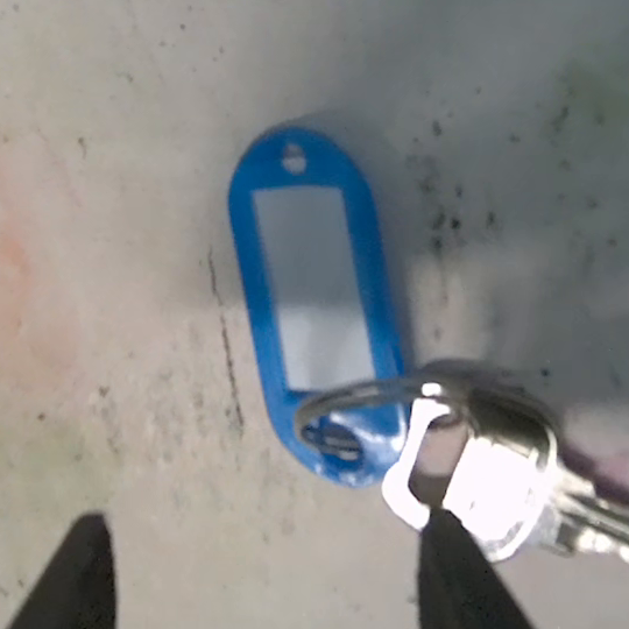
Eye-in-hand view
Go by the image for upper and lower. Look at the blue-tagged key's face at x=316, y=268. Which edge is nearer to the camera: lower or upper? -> The upper edge
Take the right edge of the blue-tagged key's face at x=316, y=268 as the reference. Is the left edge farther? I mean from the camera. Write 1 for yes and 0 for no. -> 1
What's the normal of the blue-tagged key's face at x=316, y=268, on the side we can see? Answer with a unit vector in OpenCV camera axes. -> x=-0.25, y=0.48, z=-0.84
